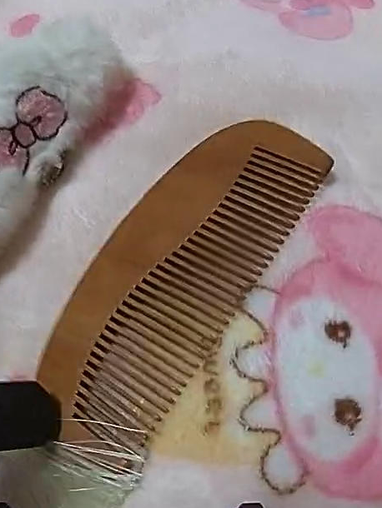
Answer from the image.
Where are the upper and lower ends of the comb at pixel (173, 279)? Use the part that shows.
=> (289, 124) and (58, 437)
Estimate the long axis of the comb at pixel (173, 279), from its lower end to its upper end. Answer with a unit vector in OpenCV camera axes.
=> [0.57, -0.77, 0.30]
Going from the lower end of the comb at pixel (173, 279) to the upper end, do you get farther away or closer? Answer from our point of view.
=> farther away
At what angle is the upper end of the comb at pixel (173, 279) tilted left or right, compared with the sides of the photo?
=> 36° right
